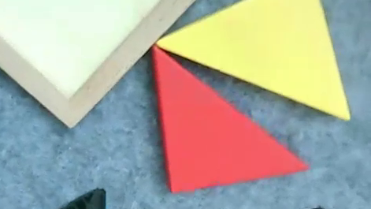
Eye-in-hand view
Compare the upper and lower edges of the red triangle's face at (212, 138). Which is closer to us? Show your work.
Normal (right, down, forward): (0.25, 0.20, -0.95)
Result: The upper edge
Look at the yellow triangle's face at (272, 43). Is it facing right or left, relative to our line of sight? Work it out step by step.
Normal (right, down, forward): (0.22, 0.22, -0.95)
Result: Right
